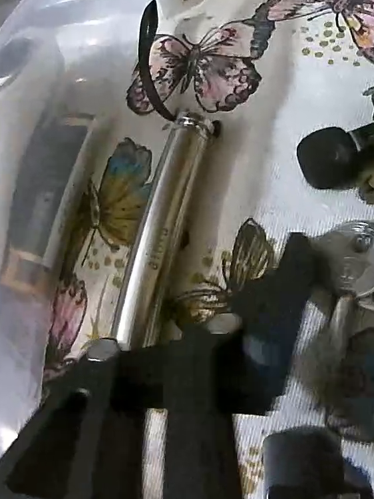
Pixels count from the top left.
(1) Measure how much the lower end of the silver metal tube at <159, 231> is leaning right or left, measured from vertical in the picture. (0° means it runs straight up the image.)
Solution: 15° left
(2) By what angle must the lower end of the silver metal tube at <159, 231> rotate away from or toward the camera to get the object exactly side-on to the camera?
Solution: turn it 16° away from the camera
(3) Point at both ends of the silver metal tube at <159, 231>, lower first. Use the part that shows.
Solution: <132, 351> and <197, 114>
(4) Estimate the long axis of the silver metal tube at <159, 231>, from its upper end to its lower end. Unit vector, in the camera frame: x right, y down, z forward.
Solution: x=-0.25, y=0.94, z=-0.24
